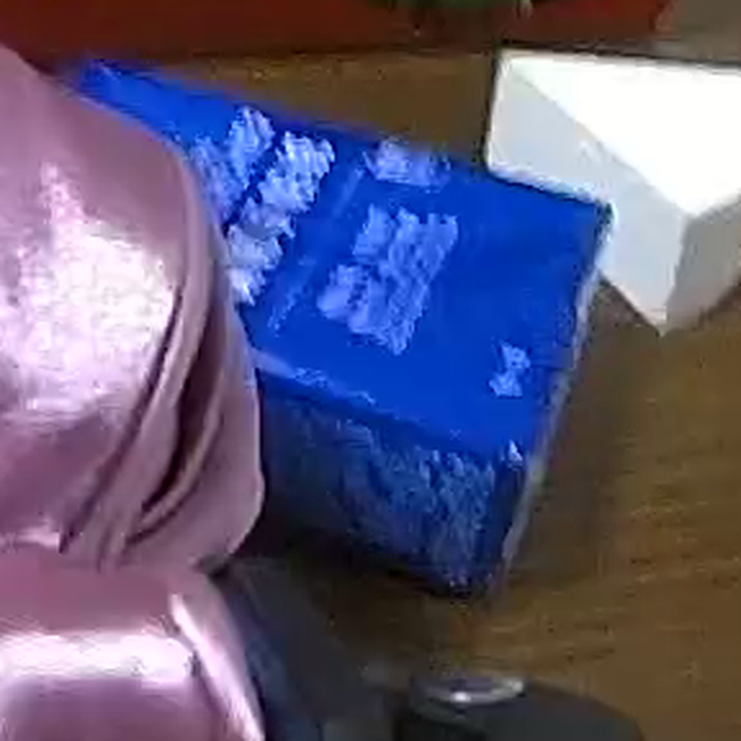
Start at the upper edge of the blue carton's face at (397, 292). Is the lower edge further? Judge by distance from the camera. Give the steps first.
Normal (right, down, forward): x=0.16, y=-0.76, z=-0.63
Result: No

